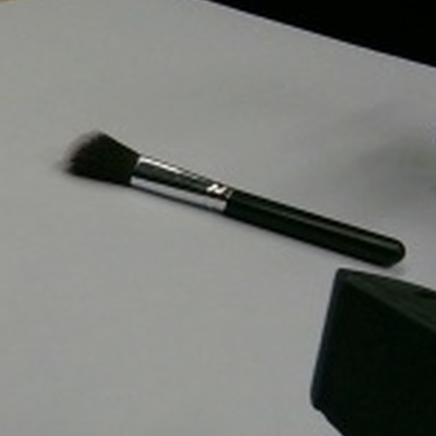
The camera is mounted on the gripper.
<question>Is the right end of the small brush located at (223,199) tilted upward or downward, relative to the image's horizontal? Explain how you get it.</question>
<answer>Ends: right (402,257); left (71,149)
Result: Downward.</answer>
